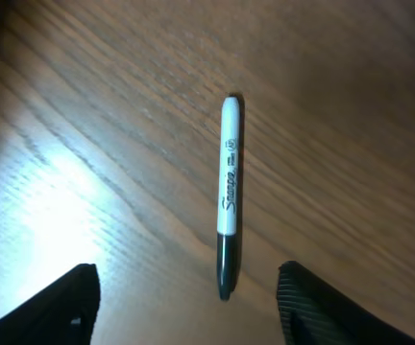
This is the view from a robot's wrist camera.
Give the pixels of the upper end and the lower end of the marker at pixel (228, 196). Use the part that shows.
(230, 97) and (226, 300)
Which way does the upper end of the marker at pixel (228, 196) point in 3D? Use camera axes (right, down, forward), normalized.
x=0.01, y=-0.99, z=-0.16
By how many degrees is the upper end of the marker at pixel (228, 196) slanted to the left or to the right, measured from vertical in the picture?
to the right by 1°
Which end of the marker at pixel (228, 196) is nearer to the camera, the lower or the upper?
the upper end
